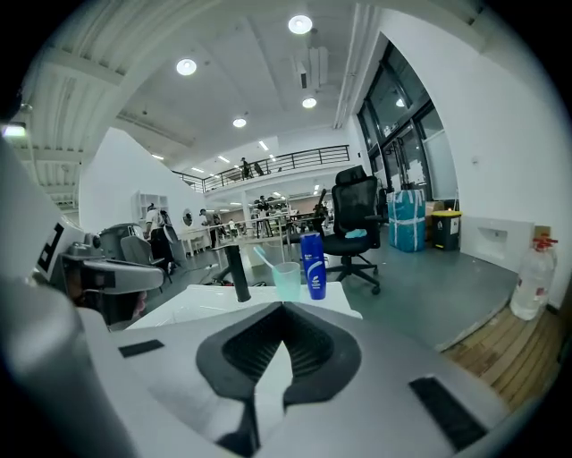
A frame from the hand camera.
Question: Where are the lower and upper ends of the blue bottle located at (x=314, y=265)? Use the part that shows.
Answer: (x=318, y=299) and (x=310, y=233)

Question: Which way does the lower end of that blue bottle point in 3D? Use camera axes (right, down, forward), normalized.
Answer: (0.16, 0.99, 0.05)

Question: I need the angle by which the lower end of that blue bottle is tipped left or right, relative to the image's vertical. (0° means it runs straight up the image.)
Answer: 7 degrees right

